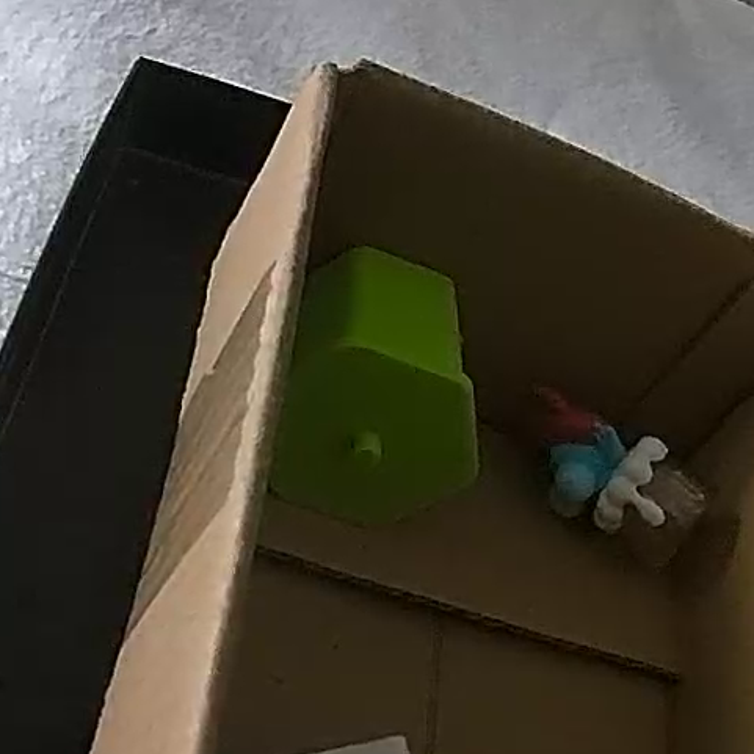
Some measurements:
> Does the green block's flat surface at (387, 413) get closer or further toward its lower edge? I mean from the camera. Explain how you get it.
Normal (right, down, forward): [0.00, 0.54, -0.84]
Result: Further.
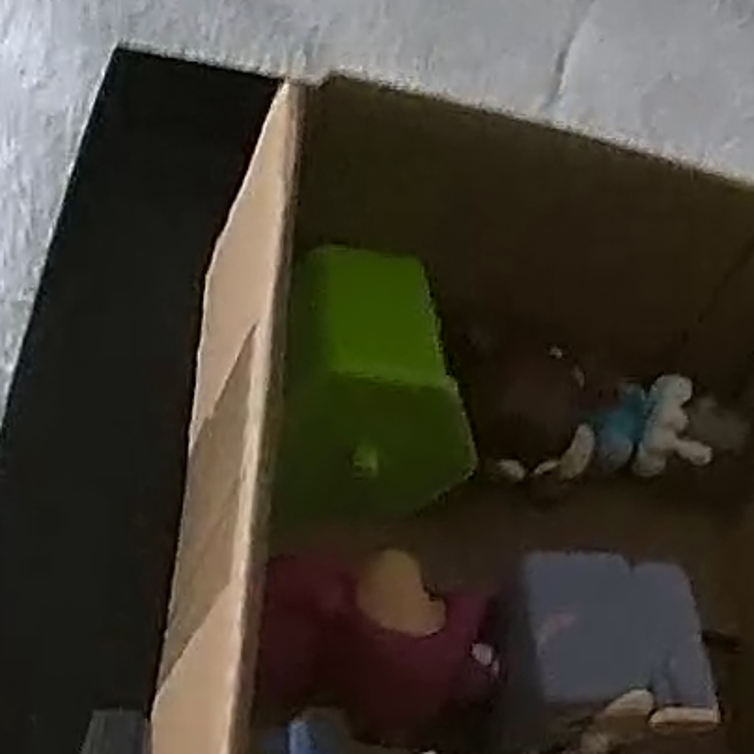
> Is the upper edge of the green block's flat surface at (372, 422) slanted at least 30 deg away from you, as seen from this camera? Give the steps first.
Normal (right, down, forward): [0.06, 0.65, -0.76]
Result: No.
